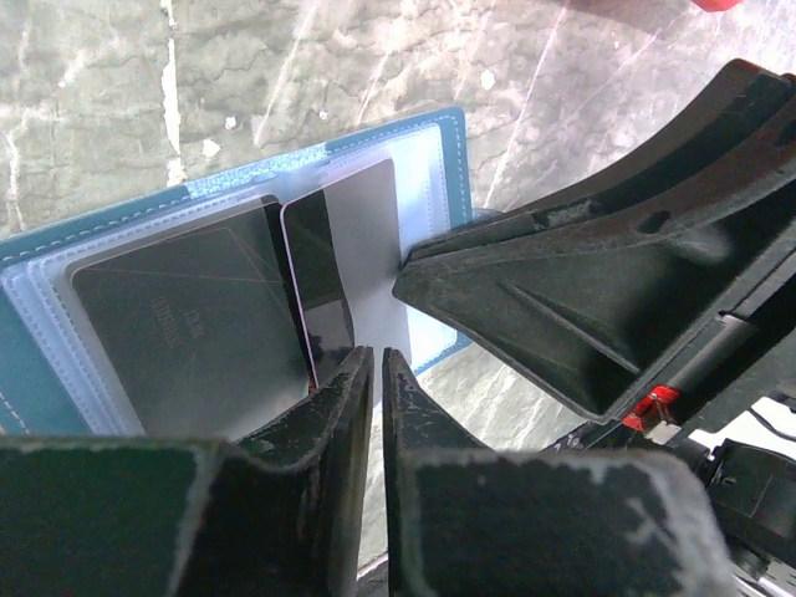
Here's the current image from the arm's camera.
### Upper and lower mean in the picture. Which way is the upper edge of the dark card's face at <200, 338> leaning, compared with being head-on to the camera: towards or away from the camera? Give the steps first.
Normal (right, down, forward): (0.60, 0.30, -0.74)
Result: Towards the camera.

